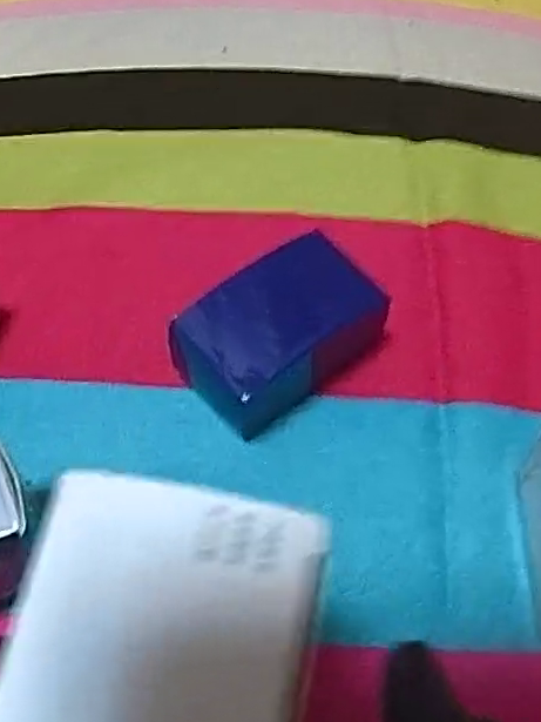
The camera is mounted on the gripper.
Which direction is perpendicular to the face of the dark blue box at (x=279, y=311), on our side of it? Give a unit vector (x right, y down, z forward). x=0.08, y=-0.46, z=-0.88
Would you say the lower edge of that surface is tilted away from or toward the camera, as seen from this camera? Toward
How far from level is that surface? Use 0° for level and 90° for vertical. 9 deg
